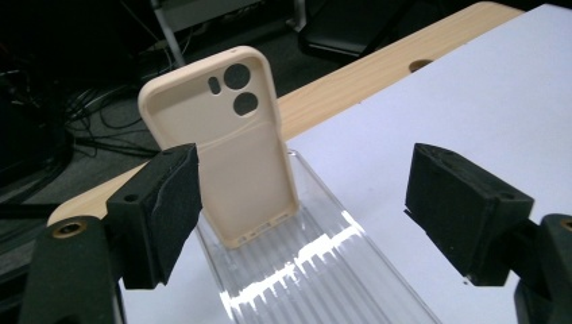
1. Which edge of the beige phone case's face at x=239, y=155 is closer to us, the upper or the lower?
upper
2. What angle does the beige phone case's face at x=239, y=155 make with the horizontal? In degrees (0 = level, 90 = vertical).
84 degrees
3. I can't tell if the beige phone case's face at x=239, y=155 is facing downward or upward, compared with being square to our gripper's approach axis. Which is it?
down
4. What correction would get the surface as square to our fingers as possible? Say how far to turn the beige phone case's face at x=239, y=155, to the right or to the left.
turn it left by 28 degrees
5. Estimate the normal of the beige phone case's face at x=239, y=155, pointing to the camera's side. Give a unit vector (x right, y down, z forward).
[0.44, 0.59, -0.68]
